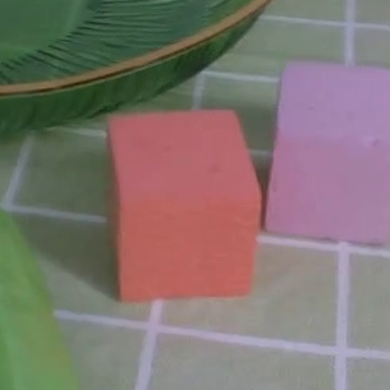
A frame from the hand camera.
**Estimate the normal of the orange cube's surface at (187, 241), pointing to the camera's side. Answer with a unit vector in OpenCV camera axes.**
x=0.11, y=0.62, z=-0.78

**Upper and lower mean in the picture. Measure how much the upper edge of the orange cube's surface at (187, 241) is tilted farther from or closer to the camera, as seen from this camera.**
Closer by 41 degrees

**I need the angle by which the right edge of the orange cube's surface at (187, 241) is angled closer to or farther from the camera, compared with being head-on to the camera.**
Farther by 8 degrees

